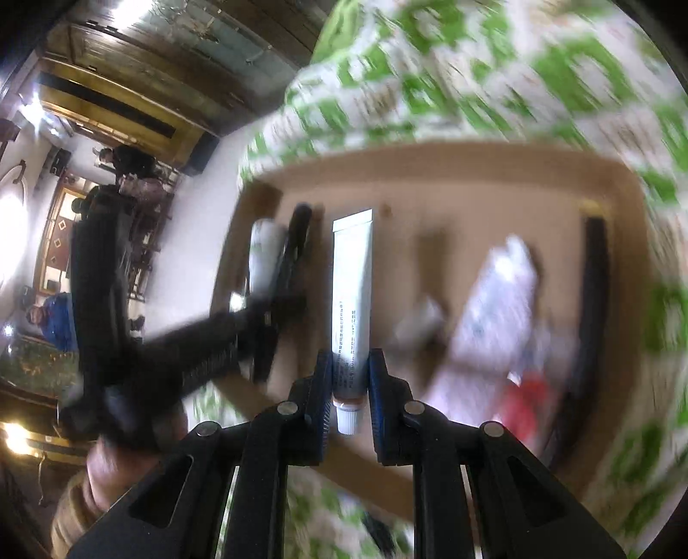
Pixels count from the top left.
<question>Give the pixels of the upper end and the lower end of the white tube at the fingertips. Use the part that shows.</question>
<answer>(351,208) and (349,435)</answer>
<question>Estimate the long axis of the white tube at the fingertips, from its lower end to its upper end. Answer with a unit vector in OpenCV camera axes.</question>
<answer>(0.01, -0.99, 0.17)</answer>
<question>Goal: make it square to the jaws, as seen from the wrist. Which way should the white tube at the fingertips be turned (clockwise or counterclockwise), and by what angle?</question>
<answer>0°.</answer>
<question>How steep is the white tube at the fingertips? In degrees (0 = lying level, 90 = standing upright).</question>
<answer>4°.</answer>
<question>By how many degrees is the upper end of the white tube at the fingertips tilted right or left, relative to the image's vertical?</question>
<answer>1° right.</answer>
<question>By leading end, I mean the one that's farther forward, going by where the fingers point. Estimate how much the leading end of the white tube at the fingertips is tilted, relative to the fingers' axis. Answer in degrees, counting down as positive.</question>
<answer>-68</answer>
